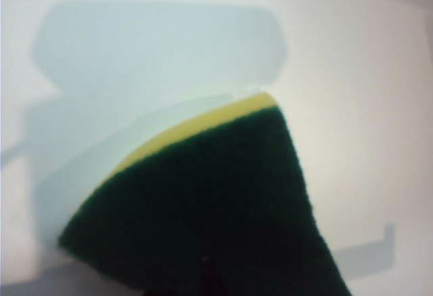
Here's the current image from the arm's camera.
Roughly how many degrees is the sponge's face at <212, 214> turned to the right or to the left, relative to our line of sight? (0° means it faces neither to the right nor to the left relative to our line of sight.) 14 deg to the right
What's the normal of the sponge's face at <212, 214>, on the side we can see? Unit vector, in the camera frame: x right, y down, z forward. (0.26, 0.04, -0.97)
